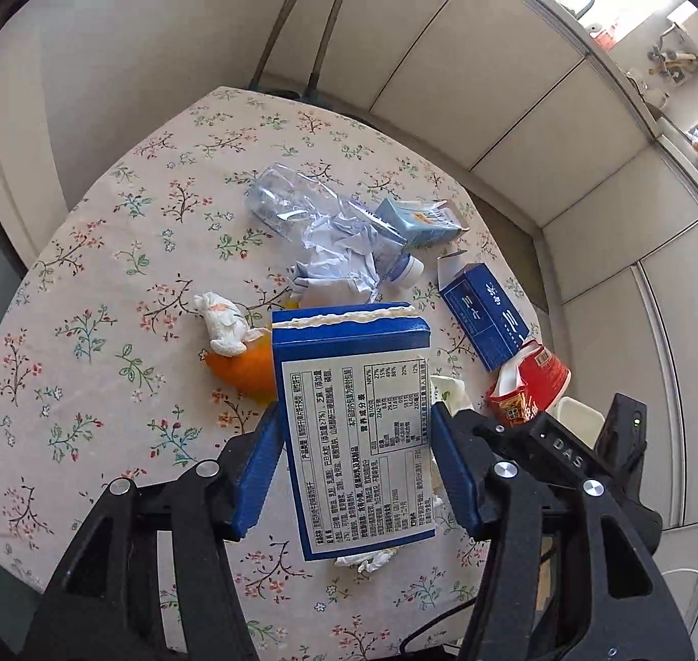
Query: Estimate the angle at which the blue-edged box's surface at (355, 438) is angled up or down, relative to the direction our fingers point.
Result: up by 16 degrees
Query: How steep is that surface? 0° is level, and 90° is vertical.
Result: 25 degrees
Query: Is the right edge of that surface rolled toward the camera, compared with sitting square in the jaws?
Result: nope
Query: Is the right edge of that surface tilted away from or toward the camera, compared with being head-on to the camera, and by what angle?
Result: away by 14 degrees
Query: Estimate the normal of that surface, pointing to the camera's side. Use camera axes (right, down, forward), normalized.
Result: x=0.22, y=-0.01, z=-0.98
